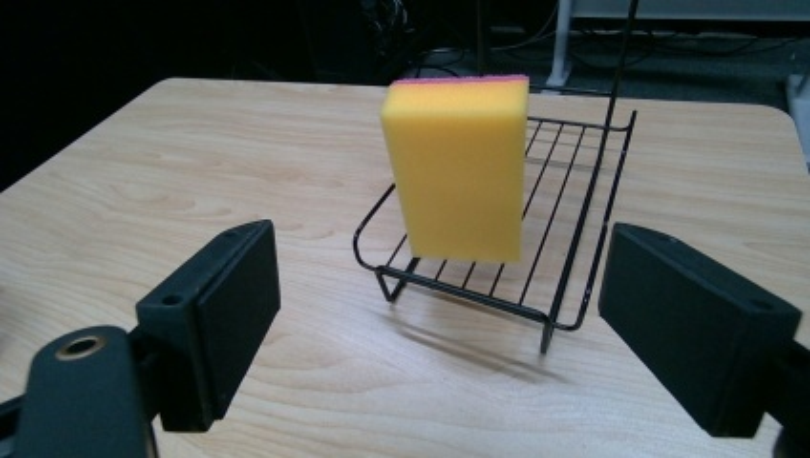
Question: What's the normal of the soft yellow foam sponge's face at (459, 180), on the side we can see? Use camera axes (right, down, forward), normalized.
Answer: x=-0.22, y=0.71, z=-0.67

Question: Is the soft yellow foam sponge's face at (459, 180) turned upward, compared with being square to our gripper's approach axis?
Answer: Nope.

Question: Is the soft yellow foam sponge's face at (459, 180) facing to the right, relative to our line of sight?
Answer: Nope.

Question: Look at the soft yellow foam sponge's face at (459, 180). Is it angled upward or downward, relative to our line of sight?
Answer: Down.

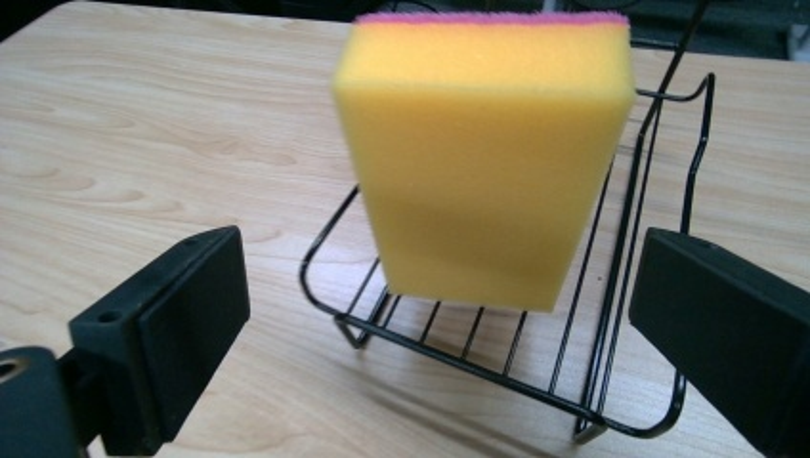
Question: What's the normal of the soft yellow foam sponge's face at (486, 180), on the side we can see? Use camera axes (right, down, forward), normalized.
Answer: x=-0.18, y=0.78, z=-0.59

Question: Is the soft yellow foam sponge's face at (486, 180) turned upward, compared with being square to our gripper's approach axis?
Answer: Nope.

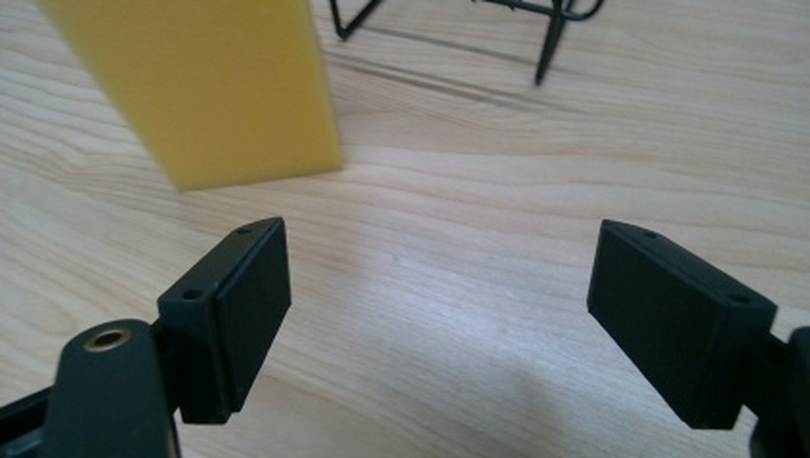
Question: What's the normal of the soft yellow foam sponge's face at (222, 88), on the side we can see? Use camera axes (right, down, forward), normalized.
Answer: x=0.13, y=0.81, z=-0.58

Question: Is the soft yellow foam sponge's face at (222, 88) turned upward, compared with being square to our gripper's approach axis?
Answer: Nope.

